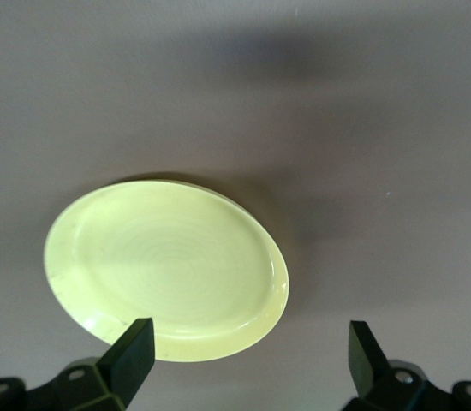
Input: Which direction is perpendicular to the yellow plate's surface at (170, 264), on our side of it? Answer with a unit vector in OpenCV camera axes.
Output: (-0.10, 0.50, -0.86)
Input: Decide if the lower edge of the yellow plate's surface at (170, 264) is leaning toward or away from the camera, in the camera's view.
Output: Away from the camera
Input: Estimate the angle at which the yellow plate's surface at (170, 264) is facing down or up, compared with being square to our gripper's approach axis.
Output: Down by 23 degrees
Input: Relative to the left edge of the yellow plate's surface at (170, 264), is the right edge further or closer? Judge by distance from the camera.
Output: Closer
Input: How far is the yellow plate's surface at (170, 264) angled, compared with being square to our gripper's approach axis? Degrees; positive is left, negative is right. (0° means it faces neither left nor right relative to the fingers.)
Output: 0
